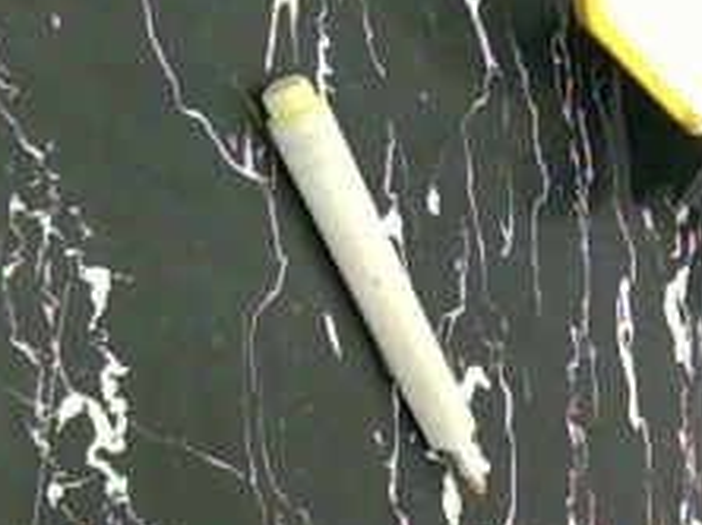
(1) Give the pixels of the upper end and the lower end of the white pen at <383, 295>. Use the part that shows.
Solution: <277, 80> and <480, 492>
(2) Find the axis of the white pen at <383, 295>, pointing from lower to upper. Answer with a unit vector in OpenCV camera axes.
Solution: x=-0.40, y=-0.83, z=-0.39
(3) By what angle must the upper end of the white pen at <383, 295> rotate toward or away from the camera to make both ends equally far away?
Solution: turn it 25 deg away from the camera
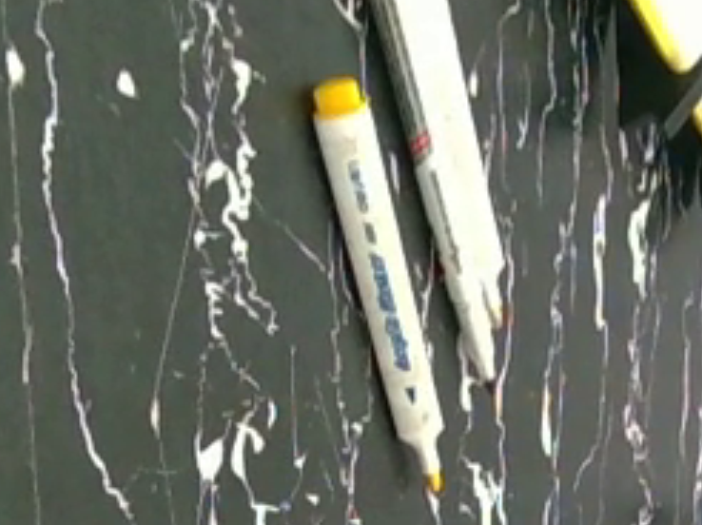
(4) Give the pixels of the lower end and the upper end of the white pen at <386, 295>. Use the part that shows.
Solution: <436, 492> and <332, 81>
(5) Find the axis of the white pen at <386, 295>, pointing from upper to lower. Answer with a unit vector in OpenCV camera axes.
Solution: x=0.24, y=0.92, z=0.31
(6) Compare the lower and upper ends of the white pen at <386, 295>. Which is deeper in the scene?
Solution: lower
